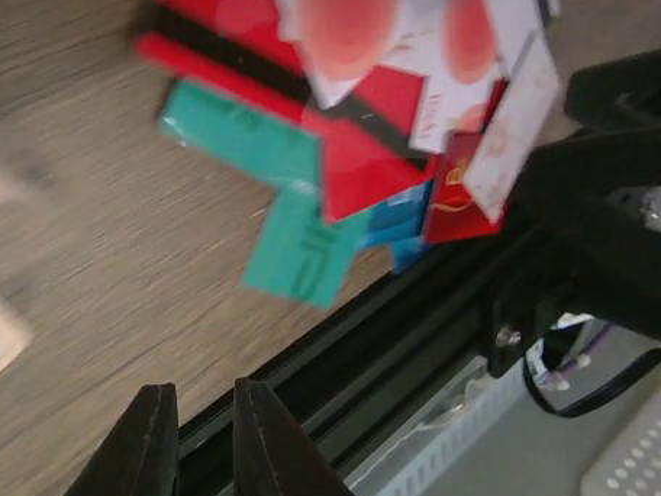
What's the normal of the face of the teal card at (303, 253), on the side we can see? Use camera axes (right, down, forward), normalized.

(0.69, 0.34, -0.64)

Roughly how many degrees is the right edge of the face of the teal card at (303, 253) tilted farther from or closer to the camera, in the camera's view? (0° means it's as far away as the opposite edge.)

farther by 45 deg

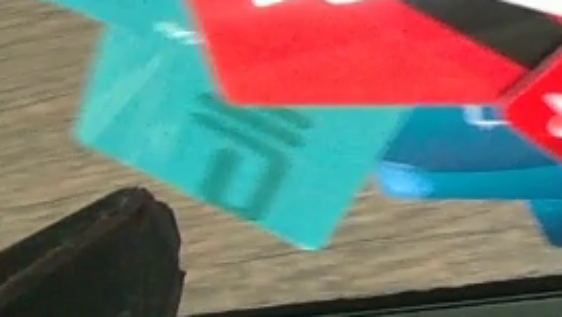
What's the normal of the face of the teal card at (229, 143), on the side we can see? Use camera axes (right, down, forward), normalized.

(-0.37, 0.70, -0.61)

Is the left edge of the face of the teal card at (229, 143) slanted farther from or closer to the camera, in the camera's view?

farther

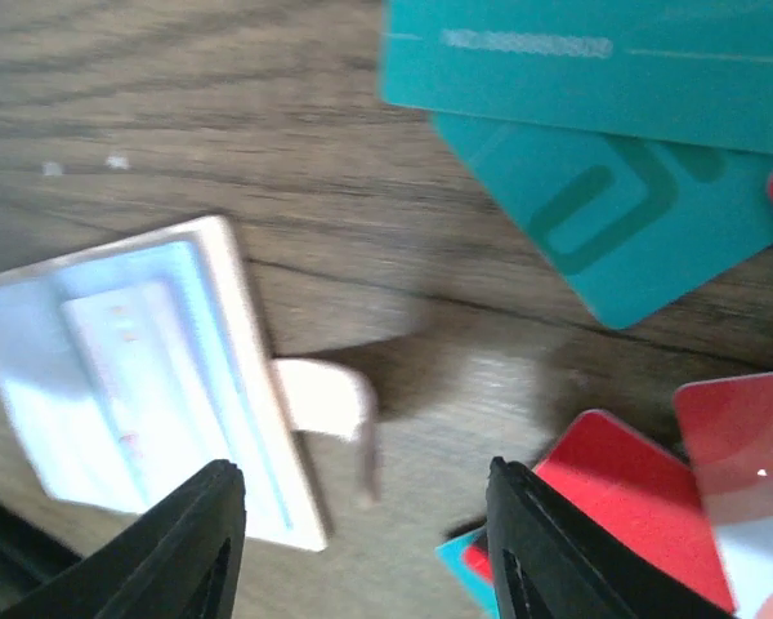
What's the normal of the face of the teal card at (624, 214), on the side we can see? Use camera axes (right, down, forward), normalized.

(-0.46, 0.34, -0.82)

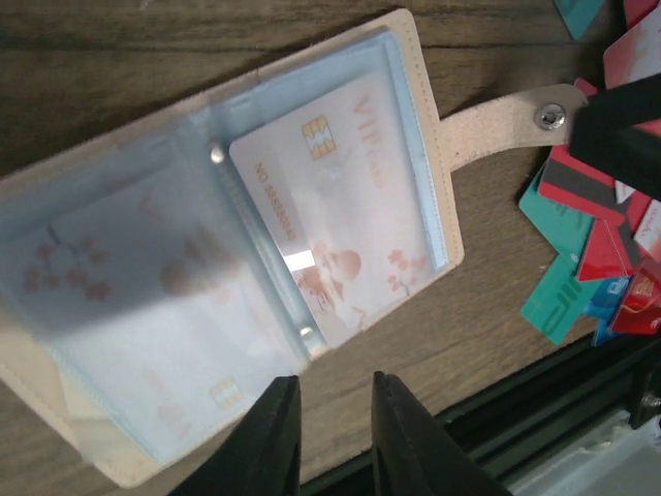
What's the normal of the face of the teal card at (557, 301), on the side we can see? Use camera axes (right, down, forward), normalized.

(0.43, 0.31, -0.85)

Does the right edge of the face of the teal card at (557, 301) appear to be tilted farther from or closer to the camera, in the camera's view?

farther

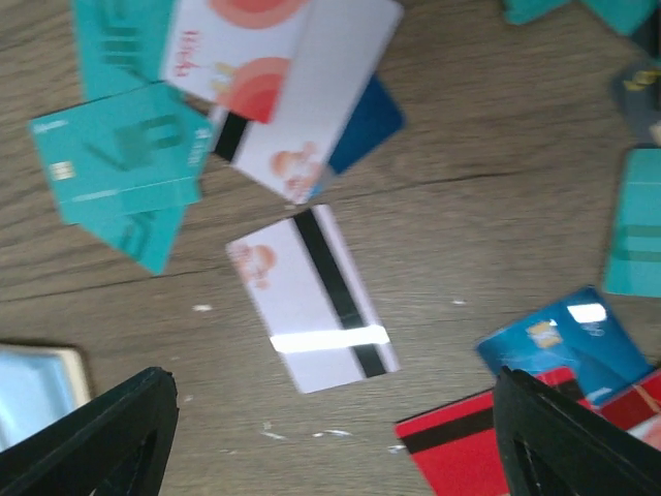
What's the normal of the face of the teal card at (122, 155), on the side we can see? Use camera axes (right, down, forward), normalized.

(-0.26, 0.28, -0.92)

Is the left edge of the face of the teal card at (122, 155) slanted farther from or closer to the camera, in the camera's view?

farther

